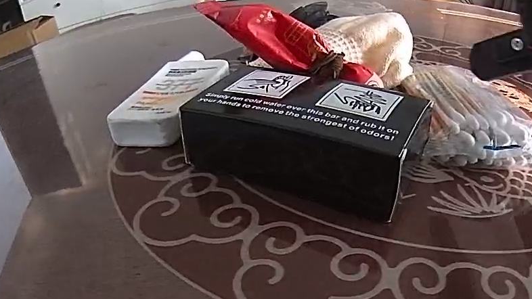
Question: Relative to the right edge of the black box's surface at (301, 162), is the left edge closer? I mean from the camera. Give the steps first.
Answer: Normal (right, down, forward): x=-0.50, y=0.47, z=-0.73
Result: no

